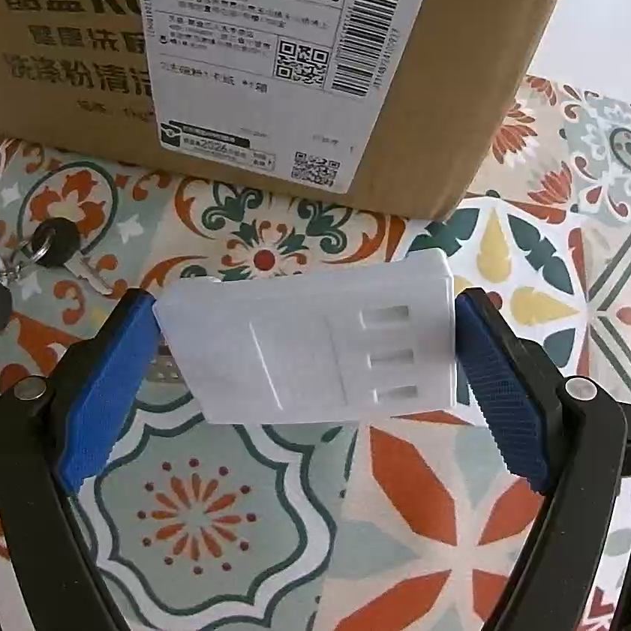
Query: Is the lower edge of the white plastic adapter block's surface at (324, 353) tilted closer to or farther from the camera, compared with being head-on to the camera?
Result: farther from the camera
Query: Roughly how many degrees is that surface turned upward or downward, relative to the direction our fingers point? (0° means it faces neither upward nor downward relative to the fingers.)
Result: downward by 4 degrees
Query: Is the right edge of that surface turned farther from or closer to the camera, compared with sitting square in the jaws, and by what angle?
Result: closer to the camera by 5 degrees
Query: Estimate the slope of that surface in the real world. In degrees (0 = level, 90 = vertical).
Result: 55 degrees
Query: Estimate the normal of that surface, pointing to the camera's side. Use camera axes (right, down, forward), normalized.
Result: [-0.06, 0.60, -0.80]
